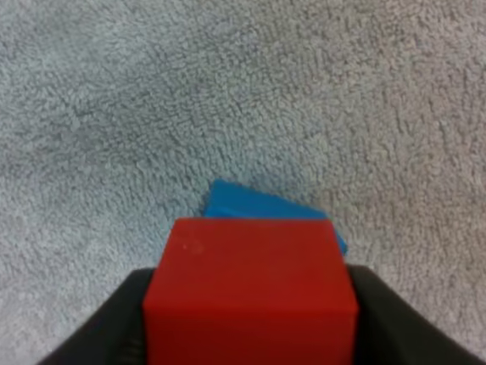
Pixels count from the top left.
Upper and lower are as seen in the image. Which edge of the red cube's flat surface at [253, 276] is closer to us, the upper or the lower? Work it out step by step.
Normal (right, down, forward): [0.00, -0.93, -0.37]
Result: The lower edge
